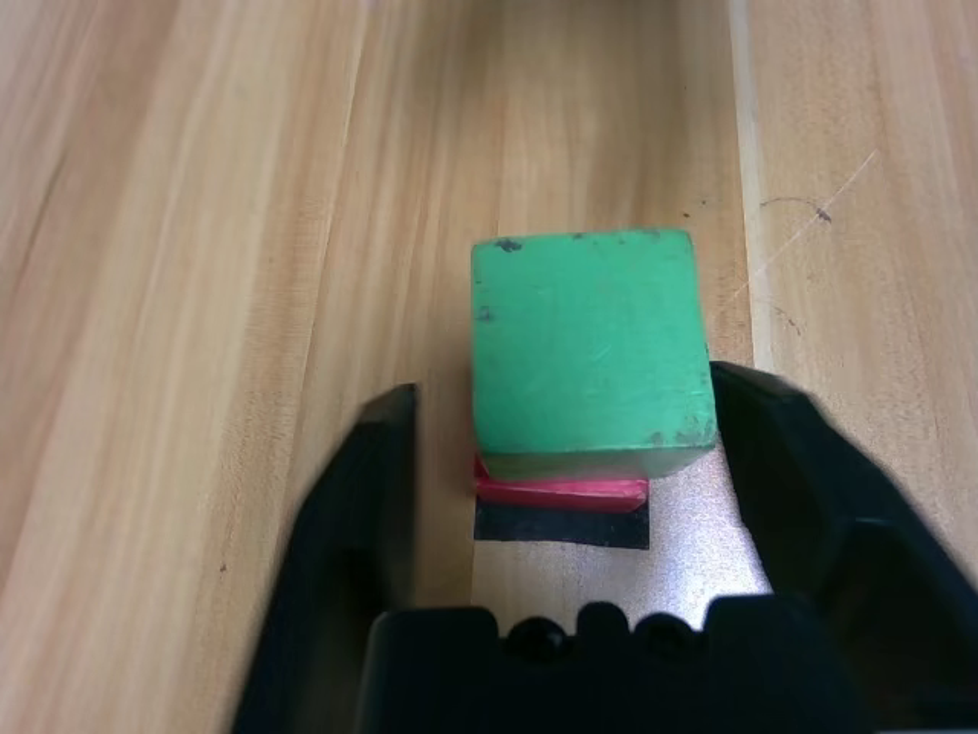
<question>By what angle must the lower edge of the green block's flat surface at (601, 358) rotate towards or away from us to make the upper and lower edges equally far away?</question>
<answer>turn it 25 degrees away from us</answer>
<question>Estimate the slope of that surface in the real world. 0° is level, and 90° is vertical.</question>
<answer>7 degrees</answer>
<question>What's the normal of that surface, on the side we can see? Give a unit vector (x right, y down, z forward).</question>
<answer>x=-0.12, y=-0.41, z=-0.90</answer>
